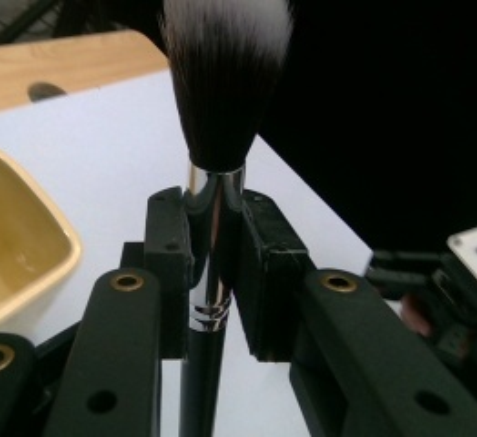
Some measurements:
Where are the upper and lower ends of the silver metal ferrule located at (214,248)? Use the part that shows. (218,166) and (209,331)
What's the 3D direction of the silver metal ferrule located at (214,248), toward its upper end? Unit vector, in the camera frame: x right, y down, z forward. x=0.07, y=-0.93, z=-0.37
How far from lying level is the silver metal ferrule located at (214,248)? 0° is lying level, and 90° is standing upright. 49°
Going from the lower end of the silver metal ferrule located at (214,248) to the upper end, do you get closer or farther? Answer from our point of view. Closer
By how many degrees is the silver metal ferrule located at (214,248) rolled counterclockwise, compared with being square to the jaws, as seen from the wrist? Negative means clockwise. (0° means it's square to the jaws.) 0
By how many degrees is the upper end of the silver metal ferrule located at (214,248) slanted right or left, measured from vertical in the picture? Right by 3°
